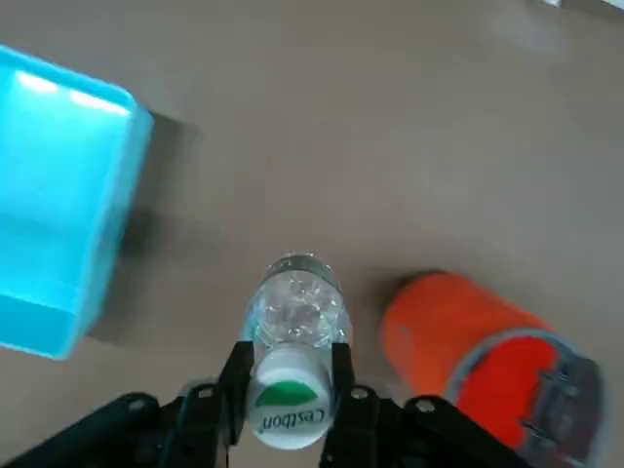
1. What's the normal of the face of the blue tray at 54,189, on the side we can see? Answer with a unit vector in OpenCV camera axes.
[0.11, 0.16, -0.98]
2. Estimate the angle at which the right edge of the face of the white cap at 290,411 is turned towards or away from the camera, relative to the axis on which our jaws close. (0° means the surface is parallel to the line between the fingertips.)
away from the camera by 1 degree
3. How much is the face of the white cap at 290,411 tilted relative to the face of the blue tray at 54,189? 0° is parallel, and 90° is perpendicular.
7 degrees
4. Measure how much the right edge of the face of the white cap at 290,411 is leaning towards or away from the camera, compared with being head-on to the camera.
towards the camera by 4 degrees
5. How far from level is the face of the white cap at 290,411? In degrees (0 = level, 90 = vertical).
7 degrees
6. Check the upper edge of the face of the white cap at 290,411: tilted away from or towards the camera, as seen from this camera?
towards the camera
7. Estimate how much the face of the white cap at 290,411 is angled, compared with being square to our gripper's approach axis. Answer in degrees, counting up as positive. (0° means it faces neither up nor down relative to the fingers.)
-6
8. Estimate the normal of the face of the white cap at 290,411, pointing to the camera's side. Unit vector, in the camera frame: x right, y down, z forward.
[0.00, 0.21, -0.98]
